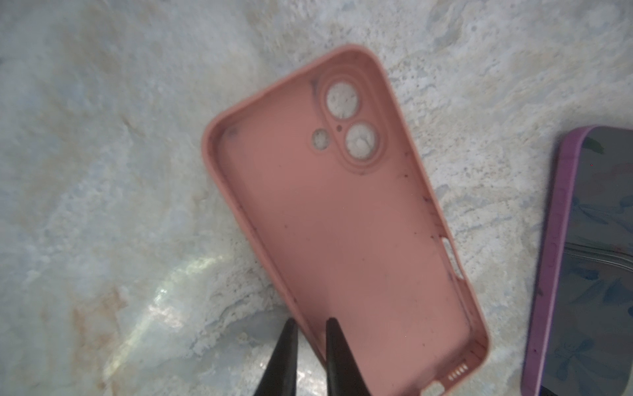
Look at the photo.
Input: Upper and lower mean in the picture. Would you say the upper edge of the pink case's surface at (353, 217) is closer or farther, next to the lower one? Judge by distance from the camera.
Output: closer
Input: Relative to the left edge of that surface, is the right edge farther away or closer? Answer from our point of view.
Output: farther away
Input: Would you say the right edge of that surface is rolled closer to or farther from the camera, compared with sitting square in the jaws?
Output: farther
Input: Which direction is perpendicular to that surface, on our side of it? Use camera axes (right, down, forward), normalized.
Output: [0.19, 0.08, -0.98]
